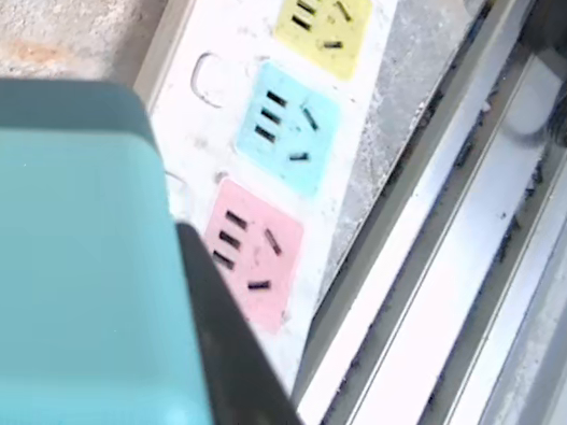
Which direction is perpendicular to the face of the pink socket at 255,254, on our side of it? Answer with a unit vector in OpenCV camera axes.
[0.48, 0.05, -0.88]
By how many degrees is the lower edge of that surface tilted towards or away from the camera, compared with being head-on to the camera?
6 degrees away.
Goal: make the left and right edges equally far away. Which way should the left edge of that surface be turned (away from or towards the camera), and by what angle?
Turn it 27 degrees away from the camera.
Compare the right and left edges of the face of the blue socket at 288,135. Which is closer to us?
Left.
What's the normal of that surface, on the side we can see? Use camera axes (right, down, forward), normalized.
[0.49, 0.06, -0.87]
